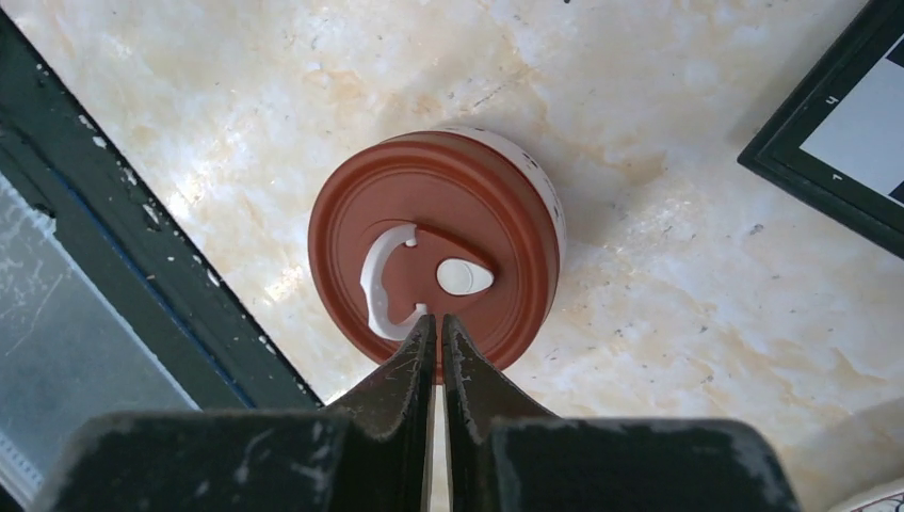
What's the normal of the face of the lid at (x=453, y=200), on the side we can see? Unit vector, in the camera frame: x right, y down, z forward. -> [-0.36, 0.31, -0.88]
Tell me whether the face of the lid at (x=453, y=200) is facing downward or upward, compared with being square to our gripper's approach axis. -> up
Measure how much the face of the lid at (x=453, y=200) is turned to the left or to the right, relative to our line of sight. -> left by 22 degrees
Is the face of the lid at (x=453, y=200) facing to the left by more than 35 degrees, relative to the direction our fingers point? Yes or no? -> no
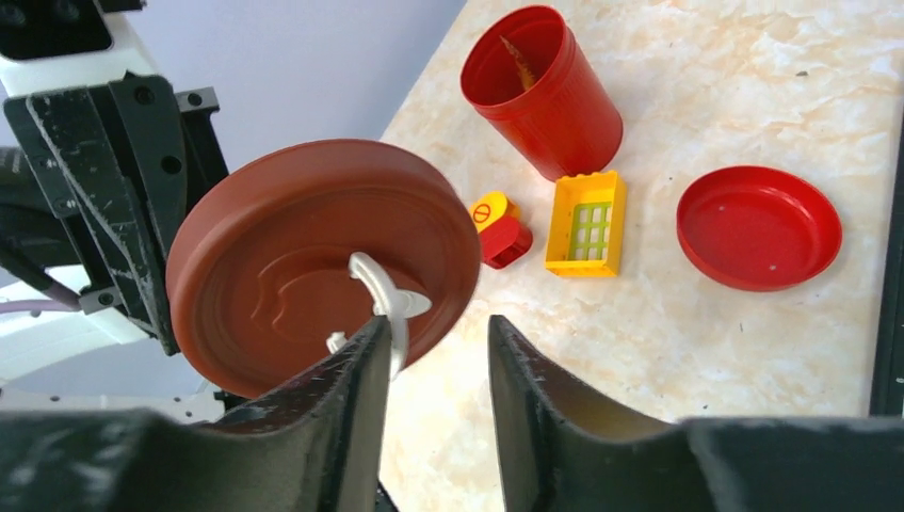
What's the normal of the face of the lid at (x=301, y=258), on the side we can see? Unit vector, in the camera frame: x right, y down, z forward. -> [0.42, 0.56, -0.71]
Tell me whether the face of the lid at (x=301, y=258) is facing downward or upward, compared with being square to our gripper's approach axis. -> up
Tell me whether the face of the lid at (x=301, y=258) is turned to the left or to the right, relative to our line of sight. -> right
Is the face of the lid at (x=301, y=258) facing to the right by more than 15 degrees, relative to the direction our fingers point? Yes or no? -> yes
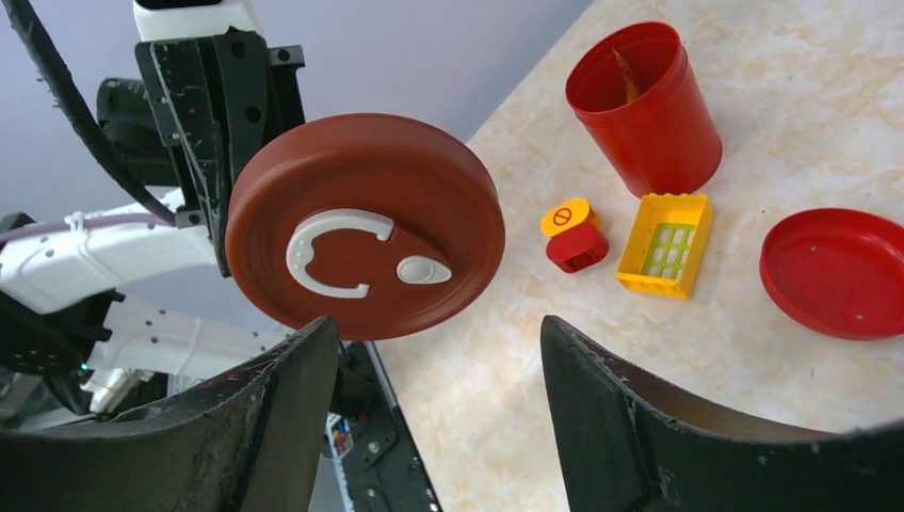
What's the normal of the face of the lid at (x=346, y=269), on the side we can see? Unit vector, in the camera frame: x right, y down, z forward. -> [0.18, 0.68, -0.71]
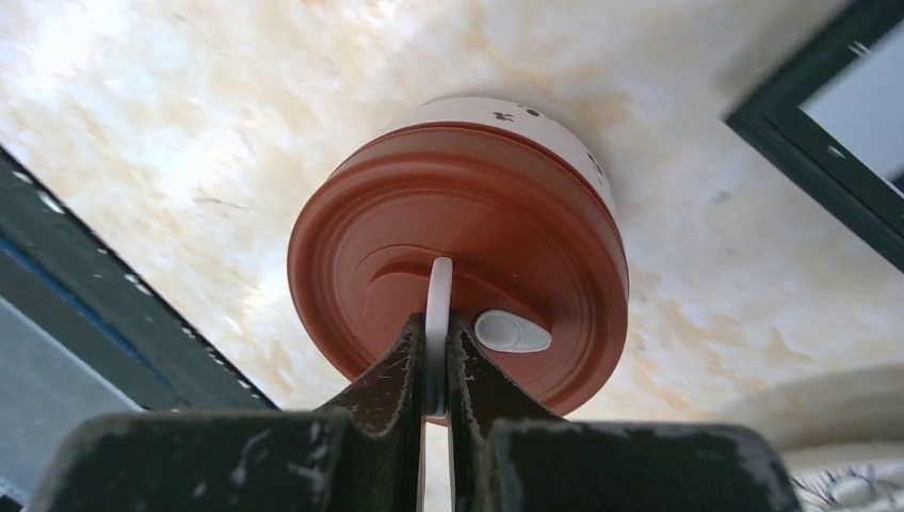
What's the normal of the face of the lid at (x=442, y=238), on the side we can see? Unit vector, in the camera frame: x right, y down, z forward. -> [-0.19, 0.53, -0.83]
